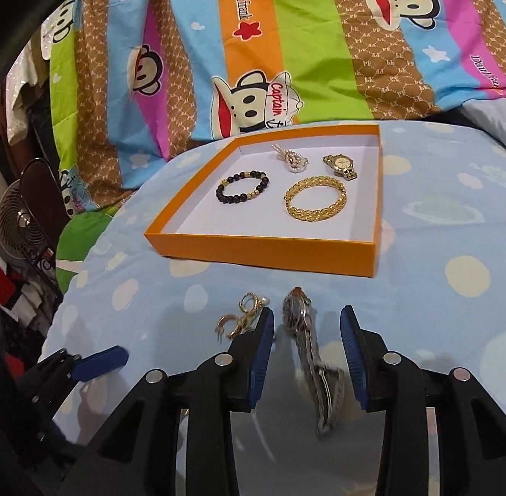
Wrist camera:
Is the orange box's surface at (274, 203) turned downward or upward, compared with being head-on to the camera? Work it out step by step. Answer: Normal (right, down, forward): x=-0.36, y=-0.66, z=-0.67
Result: up
